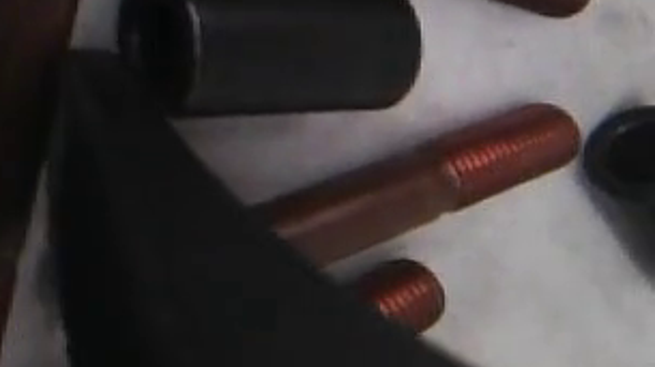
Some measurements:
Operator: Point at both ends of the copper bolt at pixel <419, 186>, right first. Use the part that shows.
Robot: <574, 122> and <273, 246>
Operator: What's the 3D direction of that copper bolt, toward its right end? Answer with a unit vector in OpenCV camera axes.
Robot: (0.73, -0.32, 0.60)
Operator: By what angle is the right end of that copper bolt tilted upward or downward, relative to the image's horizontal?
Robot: up by 22 degrees
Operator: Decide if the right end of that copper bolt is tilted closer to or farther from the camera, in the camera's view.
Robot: farther
